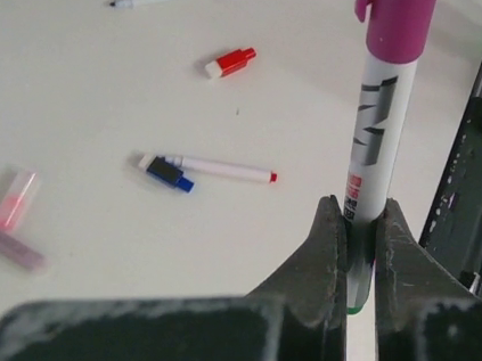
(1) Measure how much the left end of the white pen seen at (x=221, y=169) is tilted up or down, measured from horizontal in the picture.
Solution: 10 deg up
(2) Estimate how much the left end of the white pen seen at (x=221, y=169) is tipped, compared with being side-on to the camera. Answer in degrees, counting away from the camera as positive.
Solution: -3
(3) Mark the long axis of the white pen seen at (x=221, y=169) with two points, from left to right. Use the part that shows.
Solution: (x=161, y=158) and (x=277, y=178)
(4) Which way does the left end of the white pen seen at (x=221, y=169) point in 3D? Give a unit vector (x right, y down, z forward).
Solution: x=-0.98, y=-0.17, z=-0.09
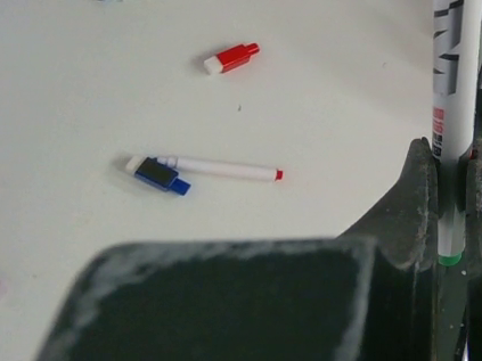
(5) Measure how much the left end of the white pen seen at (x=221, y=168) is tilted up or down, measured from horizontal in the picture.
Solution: 7 deg up
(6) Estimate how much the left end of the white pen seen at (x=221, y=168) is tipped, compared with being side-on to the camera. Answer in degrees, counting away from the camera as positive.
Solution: -3
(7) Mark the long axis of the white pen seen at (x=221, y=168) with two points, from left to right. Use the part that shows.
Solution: (x=154, y=161) and (x=282, y=175)
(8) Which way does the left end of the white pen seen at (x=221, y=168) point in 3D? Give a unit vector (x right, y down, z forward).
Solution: x=-0.99, y=-0.15, z=-0.08
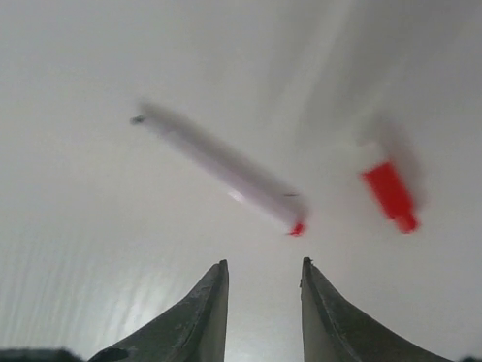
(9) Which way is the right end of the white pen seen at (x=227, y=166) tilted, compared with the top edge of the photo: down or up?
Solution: Down
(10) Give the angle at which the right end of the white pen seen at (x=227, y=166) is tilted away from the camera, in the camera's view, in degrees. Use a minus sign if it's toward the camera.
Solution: 0
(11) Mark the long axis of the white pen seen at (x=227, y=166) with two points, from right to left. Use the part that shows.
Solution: (x=309, y=223) and (x=139, y=104)
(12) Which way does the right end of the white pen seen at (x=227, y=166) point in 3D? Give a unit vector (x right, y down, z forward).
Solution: x=0.82, y=0.57, z=0.05
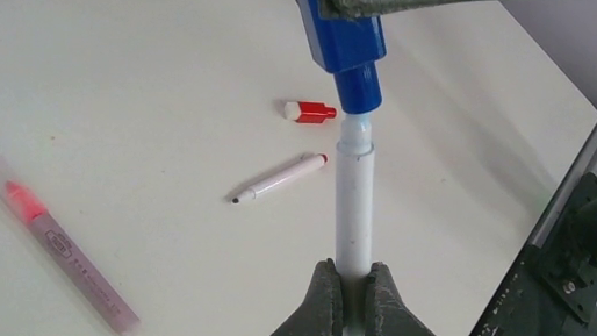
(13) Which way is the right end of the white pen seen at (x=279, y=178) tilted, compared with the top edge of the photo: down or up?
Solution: Up
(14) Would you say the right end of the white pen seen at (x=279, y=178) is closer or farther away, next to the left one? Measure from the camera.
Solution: Farther away
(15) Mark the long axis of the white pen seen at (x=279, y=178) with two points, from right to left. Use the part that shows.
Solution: (x=326, y=156) and (x=231, y=202)
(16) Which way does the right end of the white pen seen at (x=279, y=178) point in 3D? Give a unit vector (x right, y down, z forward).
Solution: x=0.70, y=-0.34, z=0.63
